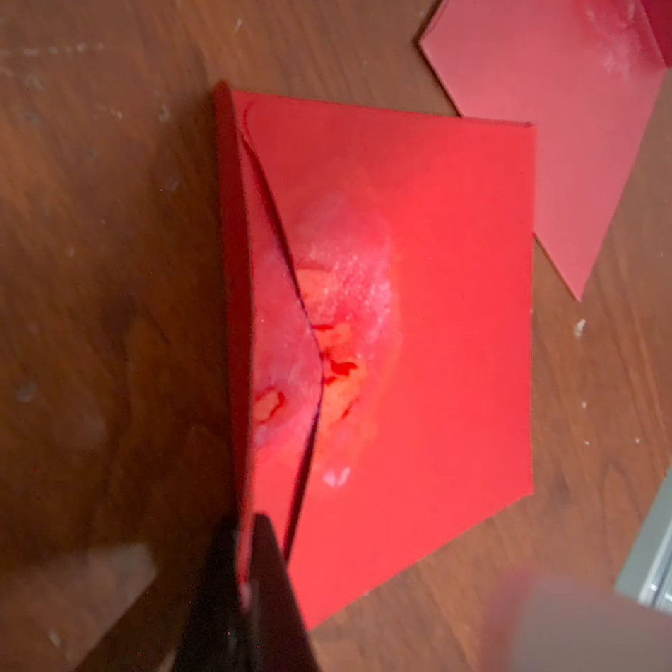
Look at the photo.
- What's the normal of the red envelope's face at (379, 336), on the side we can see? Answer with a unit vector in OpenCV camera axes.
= [0.69, 0.16, -0.71]
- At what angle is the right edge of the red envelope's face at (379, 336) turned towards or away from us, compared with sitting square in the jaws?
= Away by 33°
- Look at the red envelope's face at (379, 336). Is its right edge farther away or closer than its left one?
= Farther away
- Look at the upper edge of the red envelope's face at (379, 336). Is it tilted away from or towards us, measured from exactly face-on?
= Towards
